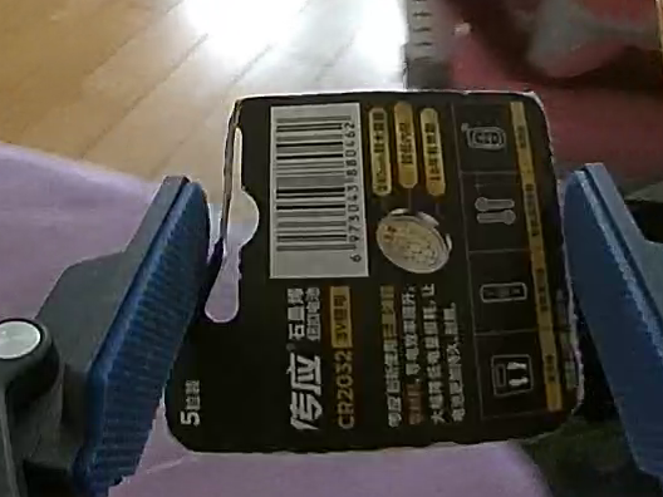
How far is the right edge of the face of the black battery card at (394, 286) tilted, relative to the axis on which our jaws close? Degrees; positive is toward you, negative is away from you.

0

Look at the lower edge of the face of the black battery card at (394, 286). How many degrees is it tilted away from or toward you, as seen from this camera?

13 degrees toward me.

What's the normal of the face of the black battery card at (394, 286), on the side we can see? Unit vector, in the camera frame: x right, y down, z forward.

(-0.05, -0.28, -0.96)

